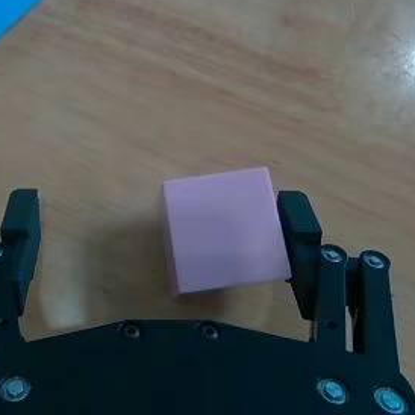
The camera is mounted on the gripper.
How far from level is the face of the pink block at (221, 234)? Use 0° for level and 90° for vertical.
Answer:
6 degrees
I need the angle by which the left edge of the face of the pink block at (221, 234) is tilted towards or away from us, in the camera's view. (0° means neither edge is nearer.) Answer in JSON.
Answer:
{"direction": "towards", "degrees": 4}
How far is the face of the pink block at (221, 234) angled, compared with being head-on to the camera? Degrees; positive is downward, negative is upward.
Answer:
-12
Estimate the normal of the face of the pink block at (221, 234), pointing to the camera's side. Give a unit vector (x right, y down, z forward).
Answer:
[0.05, -0.24, -0.97]
